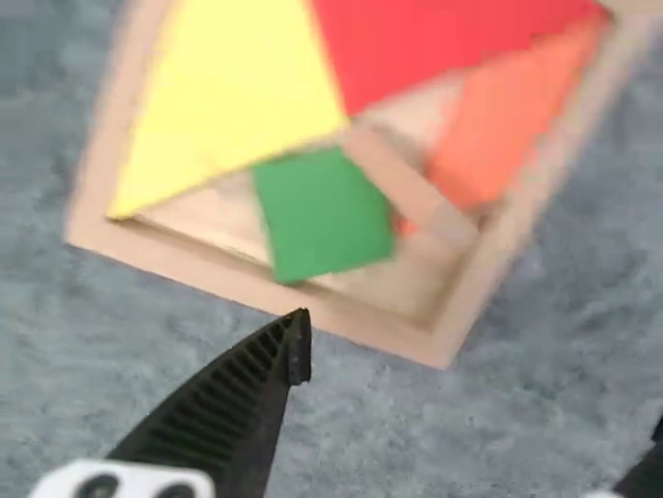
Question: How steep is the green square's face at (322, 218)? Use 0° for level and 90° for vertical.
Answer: 1 degree

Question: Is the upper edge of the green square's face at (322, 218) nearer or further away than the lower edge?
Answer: Nearer

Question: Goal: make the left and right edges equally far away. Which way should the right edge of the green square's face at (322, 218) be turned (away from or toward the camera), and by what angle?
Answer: 0 degrees

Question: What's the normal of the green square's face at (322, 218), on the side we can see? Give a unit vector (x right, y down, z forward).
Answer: (0.02, 0.34, -0.94)

